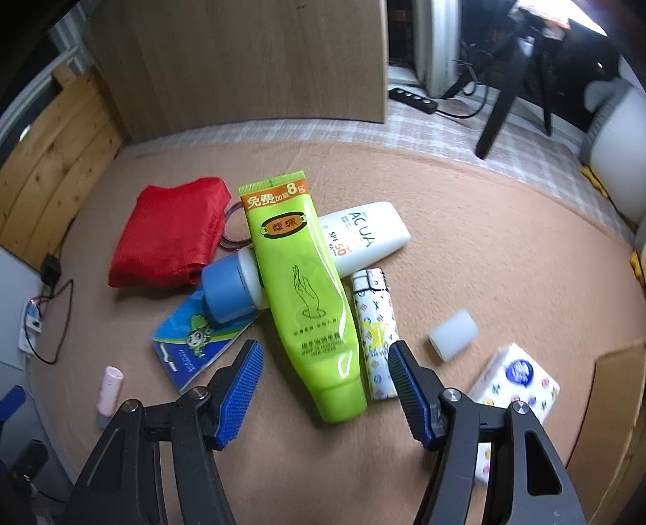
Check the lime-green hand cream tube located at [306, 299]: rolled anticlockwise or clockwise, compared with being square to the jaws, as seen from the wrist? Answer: anticlockwise
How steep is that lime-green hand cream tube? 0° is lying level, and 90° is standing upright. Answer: 10°
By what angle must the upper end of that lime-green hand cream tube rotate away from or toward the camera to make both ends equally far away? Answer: turn it 16° toward the camera
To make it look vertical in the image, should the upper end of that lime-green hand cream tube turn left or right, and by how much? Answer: turn it 19° right
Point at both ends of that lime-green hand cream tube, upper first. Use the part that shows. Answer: [267, 177] and [349, 418]
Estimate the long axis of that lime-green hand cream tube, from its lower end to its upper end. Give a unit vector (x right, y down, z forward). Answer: x=-0.33, y=-0.89, z=0.32
